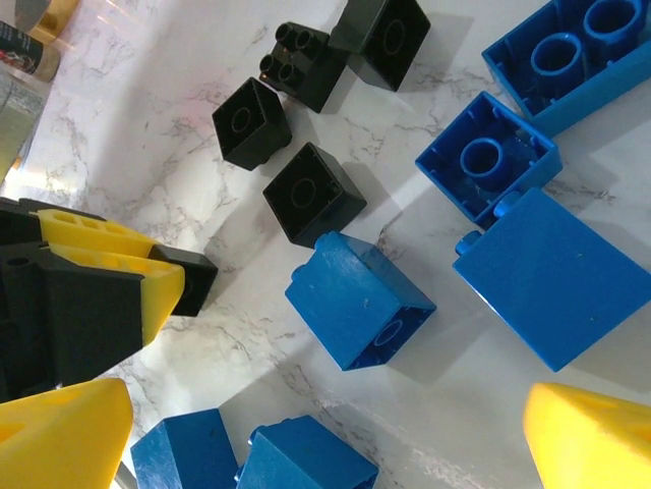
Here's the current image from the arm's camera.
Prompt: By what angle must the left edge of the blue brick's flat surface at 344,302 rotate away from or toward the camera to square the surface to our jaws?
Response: turn it toward the camera by 35 degrees

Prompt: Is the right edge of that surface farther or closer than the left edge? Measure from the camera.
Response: closer

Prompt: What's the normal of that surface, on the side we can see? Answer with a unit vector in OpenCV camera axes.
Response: [-0.58, -0.18, -0.80]

